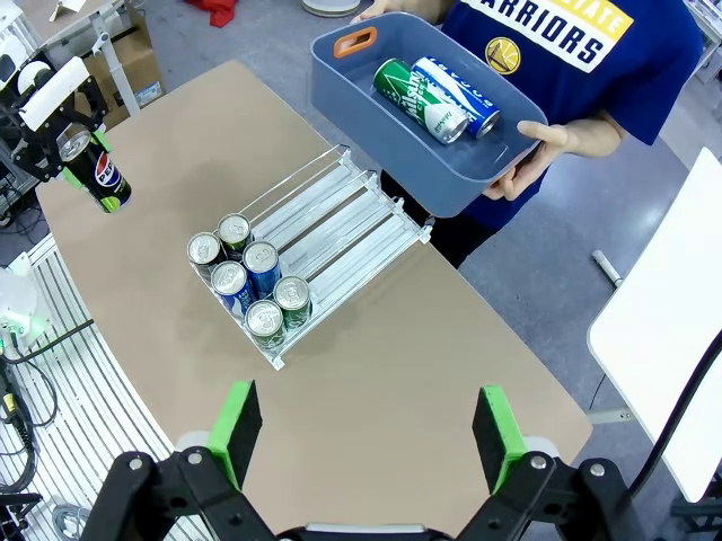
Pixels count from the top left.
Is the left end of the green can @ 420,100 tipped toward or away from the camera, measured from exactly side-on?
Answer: Away from the camera.
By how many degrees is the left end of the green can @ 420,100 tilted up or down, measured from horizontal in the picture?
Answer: 39° up.
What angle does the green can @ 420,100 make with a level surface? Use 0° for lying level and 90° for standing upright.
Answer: 0°.
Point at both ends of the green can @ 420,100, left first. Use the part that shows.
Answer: 379,68 and 461,134
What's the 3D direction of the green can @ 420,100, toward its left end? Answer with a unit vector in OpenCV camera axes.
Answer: (-0.68, -0.71, 0.19)
